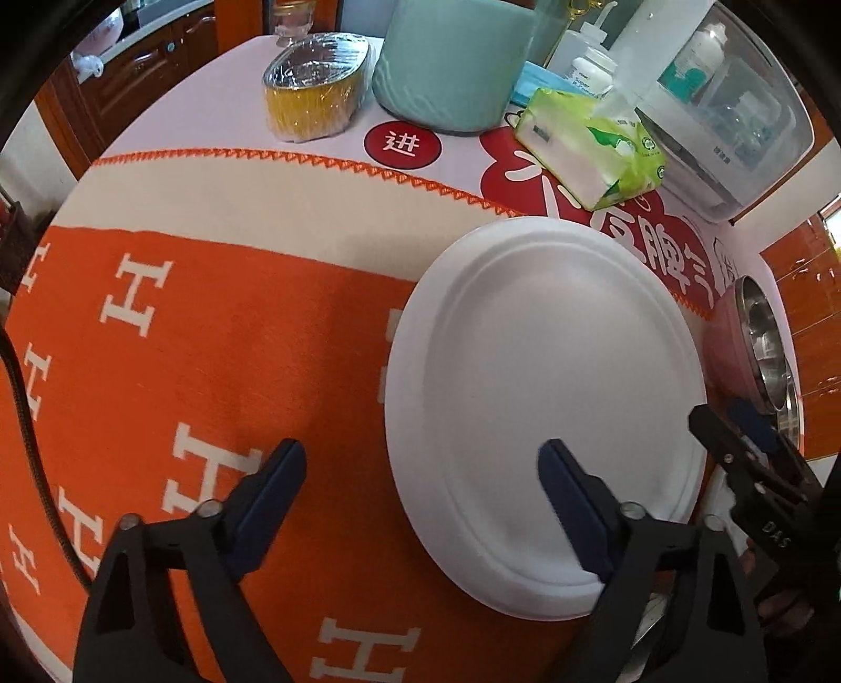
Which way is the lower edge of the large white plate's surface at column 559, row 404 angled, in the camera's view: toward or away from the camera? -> Toward.
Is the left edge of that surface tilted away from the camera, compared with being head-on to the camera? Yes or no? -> No.
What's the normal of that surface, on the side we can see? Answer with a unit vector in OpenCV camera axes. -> [0.22, -0.34, -0.91]
